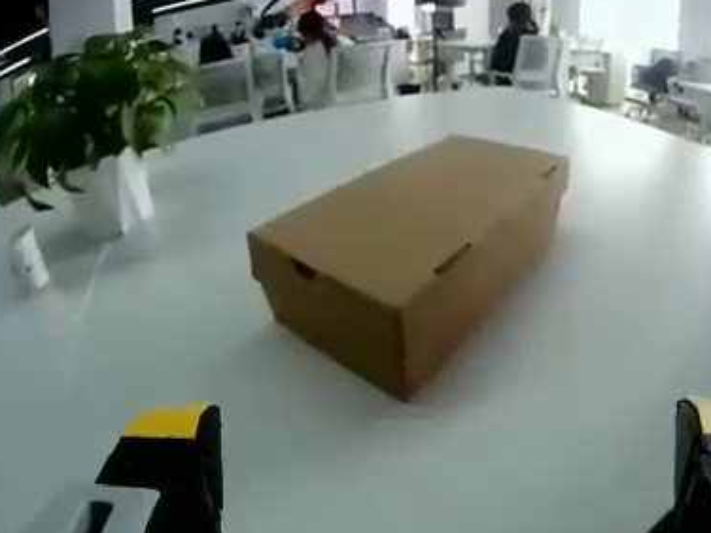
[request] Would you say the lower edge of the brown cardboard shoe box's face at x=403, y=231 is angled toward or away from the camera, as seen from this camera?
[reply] Toward.
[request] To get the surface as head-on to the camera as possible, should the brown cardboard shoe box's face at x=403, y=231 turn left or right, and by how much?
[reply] Turn it right by 7°.
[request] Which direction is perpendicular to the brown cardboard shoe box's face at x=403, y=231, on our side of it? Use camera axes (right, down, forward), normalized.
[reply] [-0.13, -0.82, -0.56]
